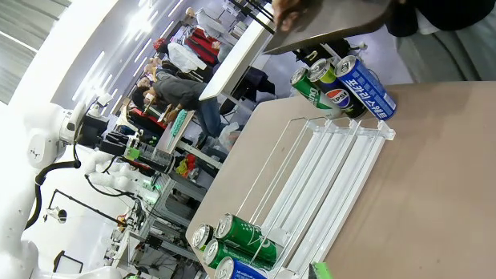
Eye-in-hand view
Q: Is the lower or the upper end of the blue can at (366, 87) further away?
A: the lower end
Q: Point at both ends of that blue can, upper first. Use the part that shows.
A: (340, 60) and (392, 116)
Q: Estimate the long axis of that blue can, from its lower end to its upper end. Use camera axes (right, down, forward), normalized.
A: [-0.78, -0.54, -0.30]
